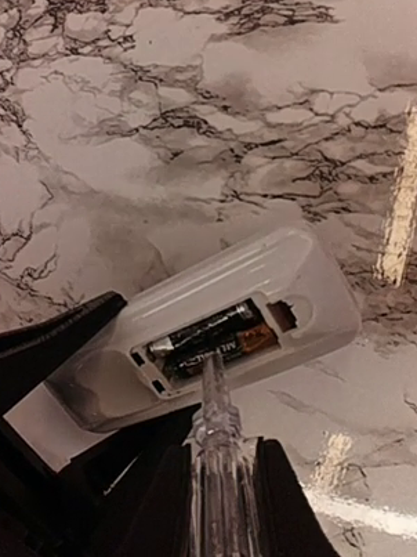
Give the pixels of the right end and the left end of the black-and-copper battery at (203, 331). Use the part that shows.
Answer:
(258, 309) and (148, 352)
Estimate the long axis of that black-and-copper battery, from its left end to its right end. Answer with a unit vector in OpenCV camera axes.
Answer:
[0.85, -0.38, -0.37]
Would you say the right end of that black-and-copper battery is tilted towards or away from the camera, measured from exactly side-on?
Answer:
towards the camera
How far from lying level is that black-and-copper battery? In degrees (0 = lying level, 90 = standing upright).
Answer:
4°
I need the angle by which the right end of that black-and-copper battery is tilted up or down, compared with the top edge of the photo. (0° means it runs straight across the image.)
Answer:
up by 22°
